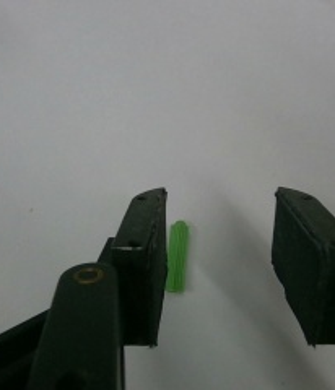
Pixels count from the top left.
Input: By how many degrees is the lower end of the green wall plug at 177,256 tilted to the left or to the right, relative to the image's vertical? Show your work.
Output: Ends: lower 174,293; upper 179,221
Result: to the left by 4 deg
